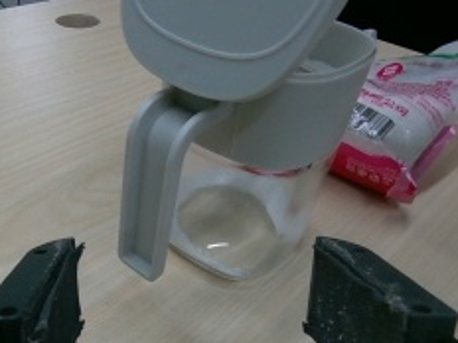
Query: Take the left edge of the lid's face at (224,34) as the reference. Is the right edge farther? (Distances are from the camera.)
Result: Nope
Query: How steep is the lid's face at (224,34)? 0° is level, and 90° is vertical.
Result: 82 degrees
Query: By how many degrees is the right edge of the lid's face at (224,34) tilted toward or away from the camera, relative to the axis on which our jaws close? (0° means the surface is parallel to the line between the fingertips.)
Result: 37 degrees toward
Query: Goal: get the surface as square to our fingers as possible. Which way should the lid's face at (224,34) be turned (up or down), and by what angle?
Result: Turn it 13 degrees up
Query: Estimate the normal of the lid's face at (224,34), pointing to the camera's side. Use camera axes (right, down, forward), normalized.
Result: (-0.49, 0.29, -0.82)
